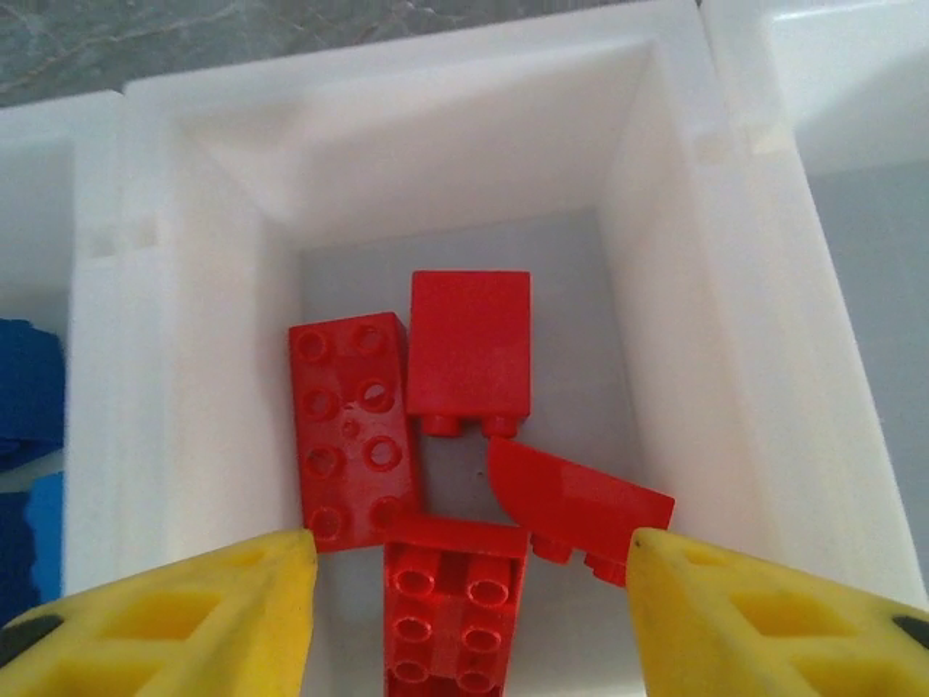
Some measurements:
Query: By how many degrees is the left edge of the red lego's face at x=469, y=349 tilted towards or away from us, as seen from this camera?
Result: Away by 4°
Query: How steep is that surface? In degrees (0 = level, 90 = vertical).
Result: 2°
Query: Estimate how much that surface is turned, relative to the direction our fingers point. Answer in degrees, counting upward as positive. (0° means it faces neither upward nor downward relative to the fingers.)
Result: 37
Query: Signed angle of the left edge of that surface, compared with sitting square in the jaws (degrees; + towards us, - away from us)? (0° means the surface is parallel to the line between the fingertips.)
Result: -4
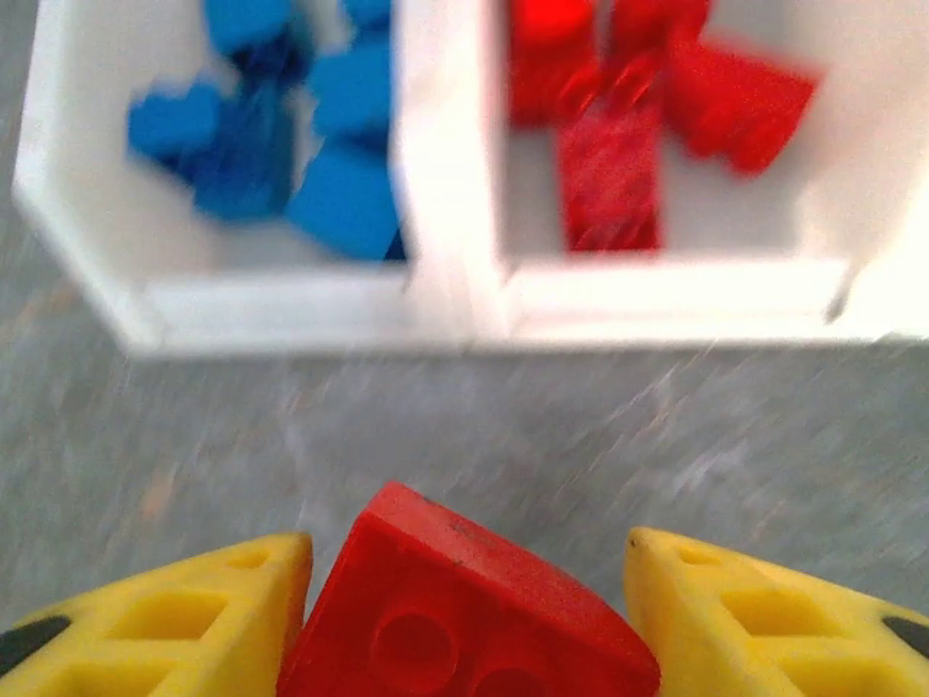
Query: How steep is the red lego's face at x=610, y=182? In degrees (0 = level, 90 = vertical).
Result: 19°
